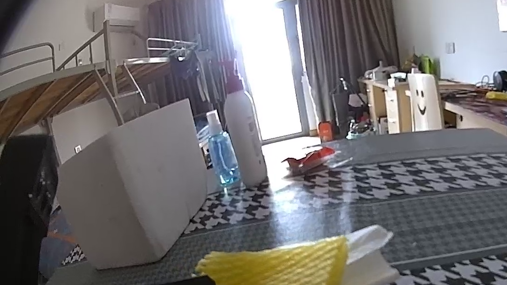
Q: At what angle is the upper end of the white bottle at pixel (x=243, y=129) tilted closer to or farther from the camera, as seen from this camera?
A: 0 degrees.
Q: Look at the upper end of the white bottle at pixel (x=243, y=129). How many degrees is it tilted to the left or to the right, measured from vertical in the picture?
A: 12 degrees left.
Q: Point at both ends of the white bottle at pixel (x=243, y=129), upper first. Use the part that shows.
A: (x=233, y=72) and (x=257, y=186)
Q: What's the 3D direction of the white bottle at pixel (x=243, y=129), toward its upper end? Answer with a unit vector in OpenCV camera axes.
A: x=-0.24, y=-0.97, z=-0.05
